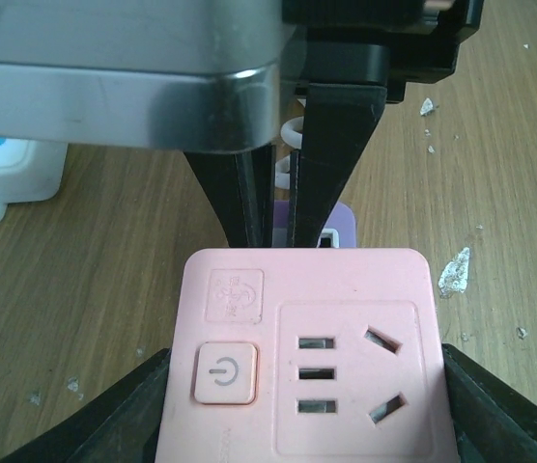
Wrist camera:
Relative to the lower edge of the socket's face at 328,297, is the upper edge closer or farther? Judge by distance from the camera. Farther.
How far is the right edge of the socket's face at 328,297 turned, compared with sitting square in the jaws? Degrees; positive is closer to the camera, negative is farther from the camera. 0
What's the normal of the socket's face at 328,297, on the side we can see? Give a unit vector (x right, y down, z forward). (-0.10, -0.47, -0.88)
